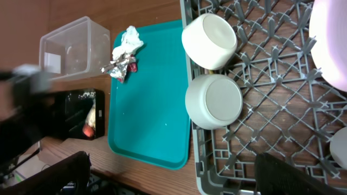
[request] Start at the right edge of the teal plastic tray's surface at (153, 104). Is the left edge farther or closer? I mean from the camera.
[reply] farther
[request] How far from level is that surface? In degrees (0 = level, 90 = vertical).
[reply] 1 degree
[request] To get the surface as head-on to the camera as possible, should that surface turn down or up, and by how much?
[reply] turn it down by 1 degree
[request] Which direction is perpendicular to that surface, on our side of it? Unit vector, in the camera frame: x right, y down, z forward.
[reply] [-0.49, -0.05, -0.87]
